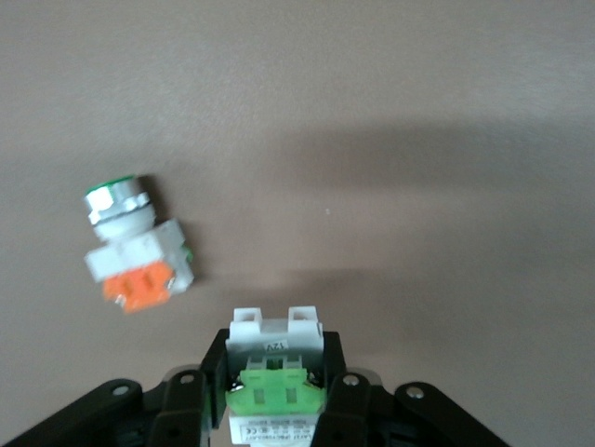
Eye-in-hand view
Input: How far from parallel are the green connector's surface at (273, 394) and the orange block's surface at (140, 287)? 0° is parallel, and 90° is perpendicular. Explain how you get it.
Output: Normal (right, down, forward): (0.03, 0.20, -0.98)
Other normal: (0.03, 0.27, -0.96)
Result: 5°.
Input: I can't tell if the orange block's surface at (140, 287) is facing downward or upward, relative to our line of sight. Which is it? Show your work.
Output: Normal (right, down, forward): (0.03, 0.27, -0.96)
Result: Downward.
